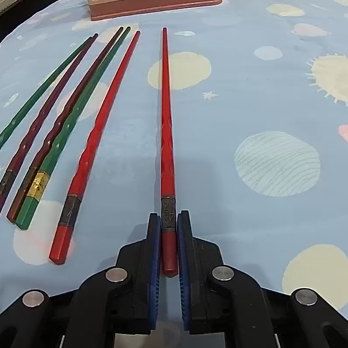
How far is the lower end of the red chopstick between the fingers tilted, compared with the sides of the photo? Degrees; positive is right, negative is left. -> 1
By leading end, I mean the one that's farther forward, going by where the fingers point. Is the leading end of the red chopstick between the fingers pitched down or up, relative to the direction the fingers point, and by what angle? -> 35° up
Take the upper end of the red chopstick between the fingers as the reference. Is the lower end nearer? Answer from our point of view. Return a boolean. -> true
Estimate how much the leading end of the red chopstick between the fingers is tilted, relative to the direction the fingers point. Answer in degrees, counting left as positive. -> 2
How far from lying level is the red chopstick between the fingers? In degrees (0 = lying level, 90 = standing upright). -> 1°
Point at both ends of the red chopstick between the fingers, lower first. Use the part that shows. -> (170, 277) and (164, 27)
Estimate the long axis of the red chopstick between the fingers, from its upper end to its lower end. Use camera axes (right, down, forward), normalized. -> x=0.03, y=0.80, z=-0.60
